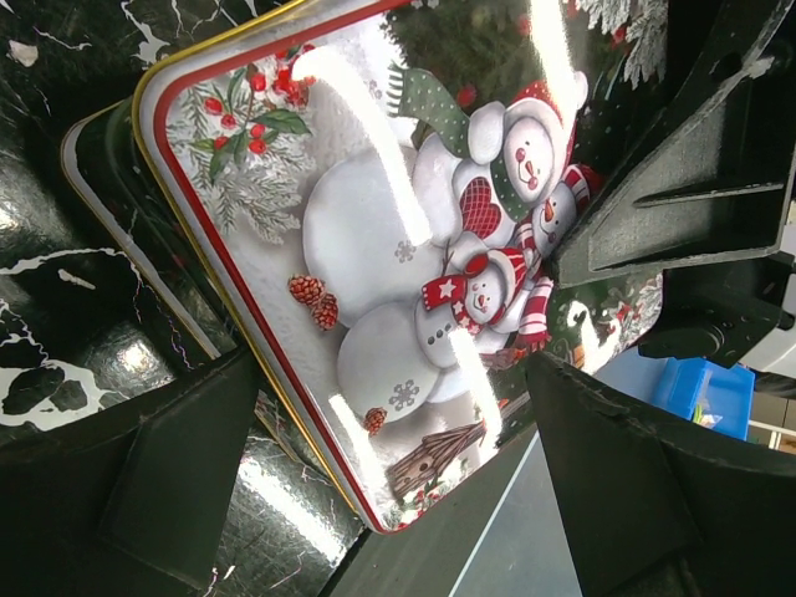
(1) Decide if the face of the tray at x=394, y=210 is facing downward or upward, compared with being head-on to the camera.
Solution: Downward.
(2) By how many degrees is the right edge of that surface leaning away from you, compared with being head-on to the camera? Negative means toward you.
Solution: 33
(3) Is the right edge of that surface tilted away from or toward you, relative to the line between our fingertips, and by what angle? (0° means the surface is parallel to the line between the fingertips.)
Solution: Away from me by 33 degrees.
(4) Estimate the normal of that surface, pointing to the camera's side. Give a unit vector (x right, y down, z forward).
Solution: x=0.55, y=0.28, z=-0.79
